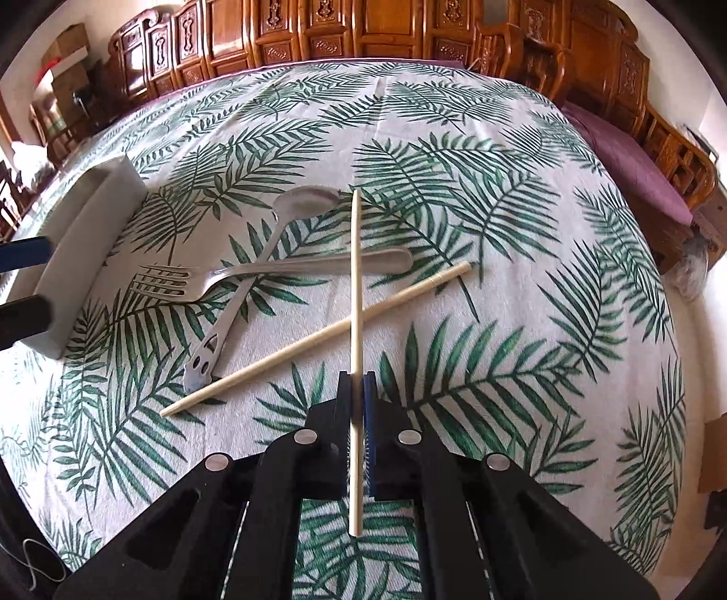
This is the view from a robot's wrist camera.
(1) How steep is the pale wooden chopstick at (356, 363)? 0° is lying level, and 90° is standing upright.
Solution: 4°
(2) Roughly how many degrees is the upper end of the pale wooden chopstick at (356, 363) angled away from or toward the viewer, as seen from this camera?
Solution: Away from the viewer by 30°
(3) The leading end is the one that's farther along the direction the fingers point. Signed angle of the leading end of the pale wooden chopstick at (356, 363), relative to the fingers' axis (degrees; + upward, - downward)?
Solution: 45
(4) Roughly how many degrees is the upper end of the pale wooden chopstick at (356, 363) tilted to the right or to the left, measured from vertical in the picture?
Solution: 0°
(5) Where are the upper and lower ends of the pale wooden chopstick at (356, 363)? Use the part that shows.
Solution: (355, 188) and (357, 536)
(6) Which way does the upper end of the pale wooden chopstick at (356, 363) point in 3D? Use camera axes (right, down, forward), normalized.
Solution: (-0.02, -0.84, 0.54)
